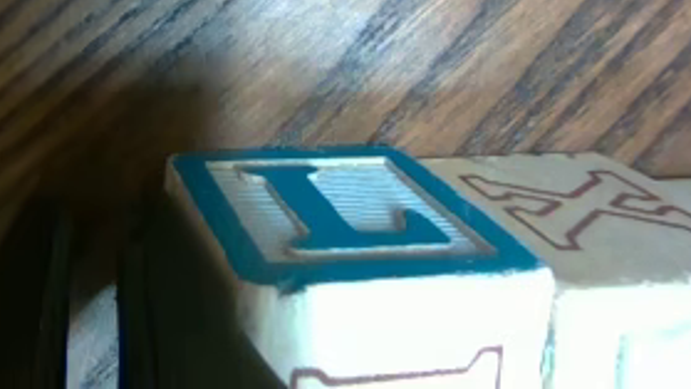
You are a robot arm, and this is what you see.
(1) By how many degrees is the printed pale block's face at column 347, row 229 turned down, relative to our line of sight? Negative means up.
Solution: -63
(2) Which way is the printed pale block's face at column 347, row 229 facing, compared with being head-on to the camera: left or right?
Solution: Right.
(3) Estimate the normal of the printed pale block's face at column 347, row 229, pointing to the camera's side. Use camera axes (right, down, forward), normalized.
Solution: (0.13, -0.90, -0.42)
